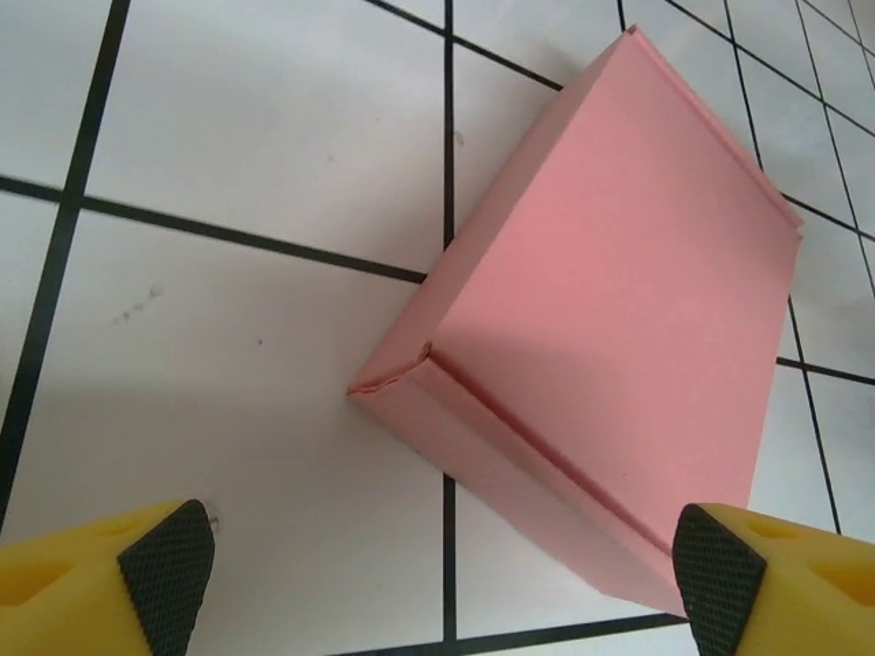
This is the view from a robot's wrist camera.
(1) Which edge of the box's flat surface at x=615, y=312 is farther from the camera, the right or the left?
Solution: The right edge
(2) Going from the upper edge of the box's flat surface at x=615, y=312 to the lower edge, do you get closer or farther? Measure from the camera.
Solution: Closer
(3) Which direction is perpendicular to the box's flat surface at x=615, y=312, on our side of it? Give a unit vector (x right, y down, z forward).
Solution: x=0.50, y=-0.25, z=-0.83
